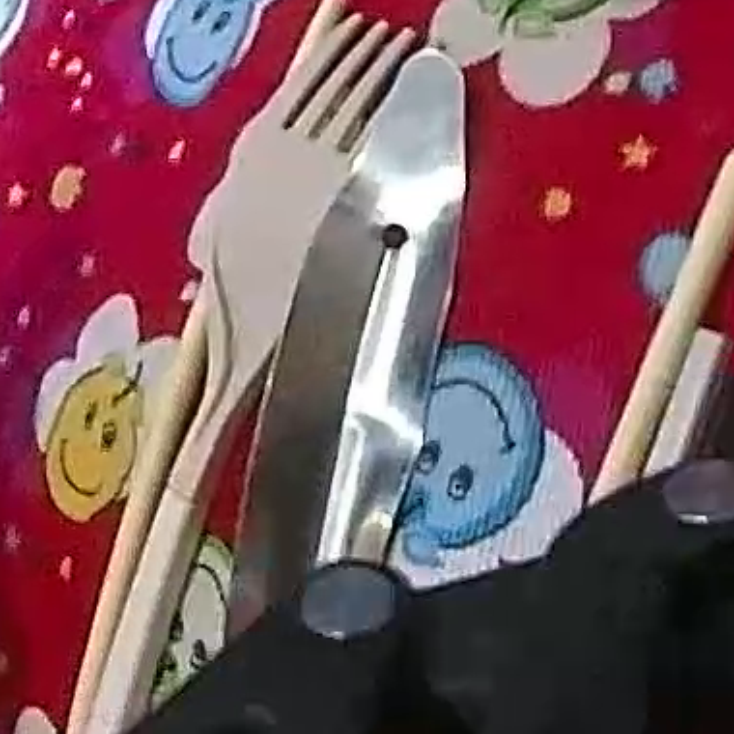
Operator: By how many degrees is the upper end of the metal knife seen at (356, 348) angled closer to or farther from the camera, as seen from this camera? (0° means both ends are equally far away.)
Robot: 1 degree farther
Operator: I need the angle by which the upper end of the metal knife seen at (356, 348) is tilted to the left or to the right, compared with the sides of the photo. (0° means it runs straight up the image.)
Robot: 16 degrees right
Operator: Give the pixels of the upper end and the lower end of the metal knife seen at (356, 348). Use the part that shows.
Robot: (452, 56) and (281, 643)
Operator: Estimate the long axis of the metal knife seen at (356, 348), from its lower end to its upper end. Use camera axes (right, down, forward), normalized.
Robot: [0.31, -0.95, 0.01]
